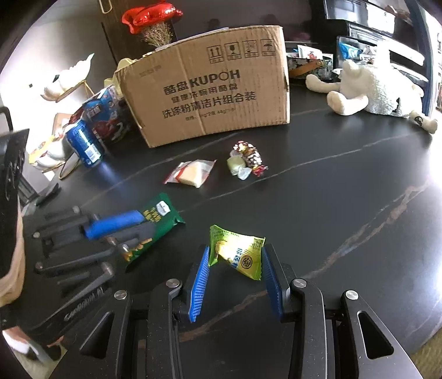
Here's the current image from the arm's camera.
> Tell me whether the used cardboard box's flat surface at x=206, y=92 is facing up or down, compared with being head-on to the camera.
Down.
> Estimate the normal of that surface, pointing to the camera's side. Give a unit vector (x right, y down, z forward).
x=-0.05, y=0.75, z=-0.66
